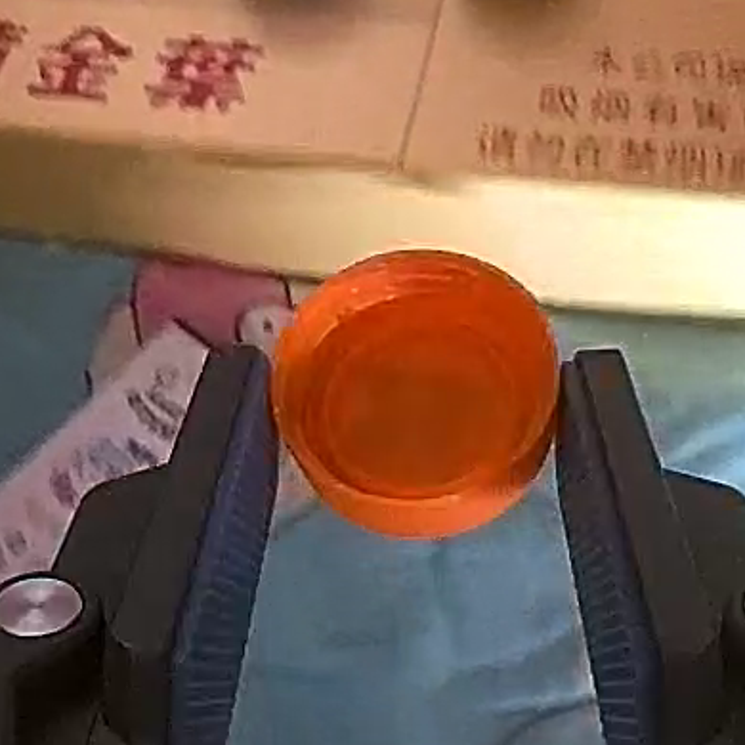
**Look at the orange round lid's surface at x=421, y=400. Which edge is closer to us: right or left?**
right

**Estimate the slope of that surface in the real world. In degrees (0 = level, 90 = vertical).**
9°

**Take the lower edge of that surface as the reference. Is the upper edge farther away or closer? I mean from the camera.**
farther away

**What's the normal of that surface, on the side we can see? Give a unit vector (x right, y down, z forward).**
x=-0.20, y=-0.39, z=-0.90

